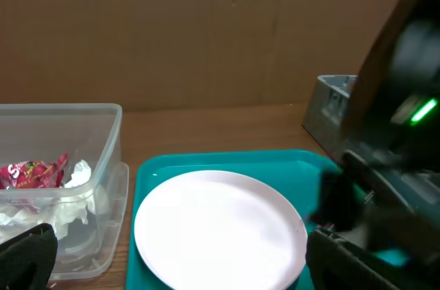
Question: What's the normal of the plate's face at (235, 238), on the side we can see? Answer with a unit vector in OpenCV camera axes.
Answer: [0.08, -0.86, -0.51]

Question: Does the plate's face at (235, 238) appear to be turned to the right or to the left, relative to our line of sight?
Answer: To the right.

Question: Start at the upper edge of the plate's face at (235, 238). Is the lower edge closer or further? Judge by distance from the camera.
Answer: Closer.

